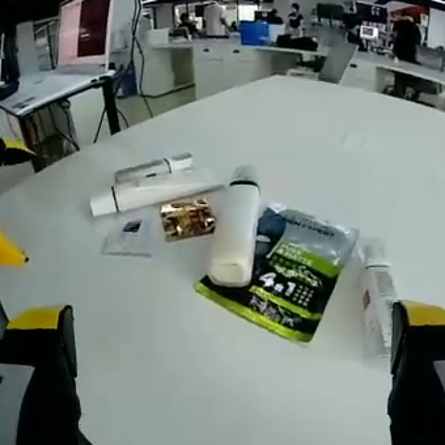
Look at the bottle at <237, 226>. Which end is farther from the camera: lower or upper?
upper

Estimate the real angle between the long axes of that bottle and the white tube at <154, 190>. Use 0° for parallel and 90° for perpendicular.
52 degrees

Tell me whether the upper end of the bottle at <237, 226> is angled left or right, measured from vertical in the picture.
right

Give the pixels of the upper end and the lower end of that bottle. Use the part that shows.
<248, 166> and <225, 285>

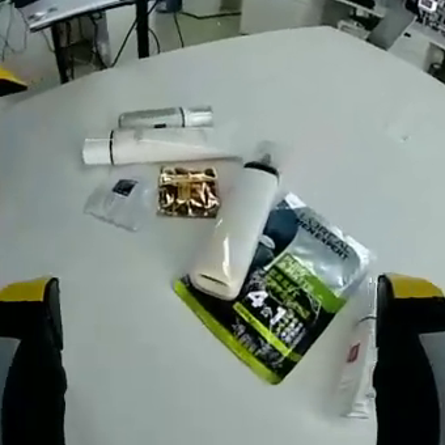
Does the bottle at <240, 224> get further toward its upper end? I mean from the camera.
yes

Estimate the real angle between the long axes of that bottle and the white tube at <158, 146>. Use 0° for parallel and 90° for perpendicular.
53 degrees

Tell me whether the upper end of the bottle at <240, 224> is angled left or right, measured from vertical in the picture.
right

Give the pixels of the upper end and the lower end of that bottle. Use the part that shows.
<268, 154> and <210, 294>

